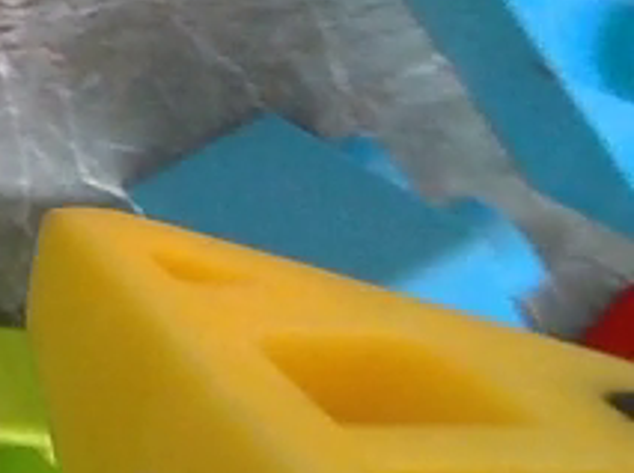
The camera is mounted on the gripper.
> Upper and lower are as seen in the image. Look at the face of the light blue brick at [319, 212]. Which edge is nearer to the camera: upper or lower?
the lower edge
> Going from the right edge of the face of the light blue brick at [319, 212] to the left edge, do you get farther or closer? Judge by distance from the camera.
farther
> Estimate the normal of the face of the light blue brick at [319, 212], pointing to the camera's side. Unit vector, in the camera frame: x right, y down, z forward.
x=-0.28, y=-0.76, z=-0.59
